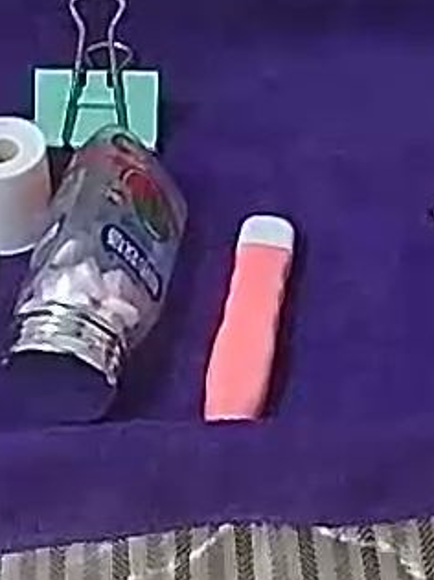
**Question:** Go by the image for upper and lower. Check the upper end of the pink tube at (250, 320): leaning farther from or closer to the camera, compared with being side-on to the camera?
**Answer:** Farther.

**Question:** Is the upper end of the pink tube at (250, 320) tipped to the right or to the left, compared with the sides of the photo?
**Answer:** Right.

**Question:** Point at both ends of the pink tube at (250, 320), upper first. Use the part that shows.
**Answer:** (271, 214) and (229, 426)

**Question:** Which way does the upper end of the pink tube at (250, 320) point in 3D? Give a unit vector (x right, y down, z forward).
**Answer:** x=0.17, y=-0.73, z=0.66

